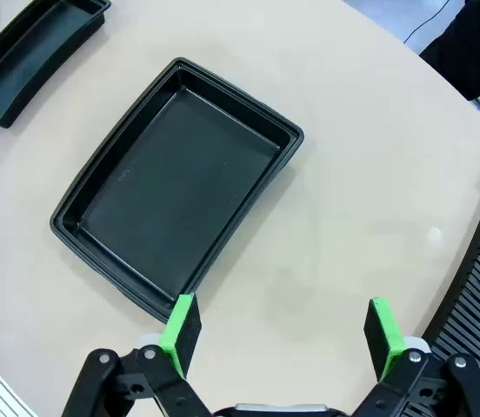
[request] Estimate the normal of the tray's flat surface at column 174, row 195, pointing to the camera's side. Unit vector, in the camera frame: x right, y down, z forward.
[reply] (0.03, -0.17, -0.98)
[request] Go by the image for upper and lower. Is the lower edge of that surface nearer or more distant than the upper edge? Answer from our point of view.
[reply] Nearer.
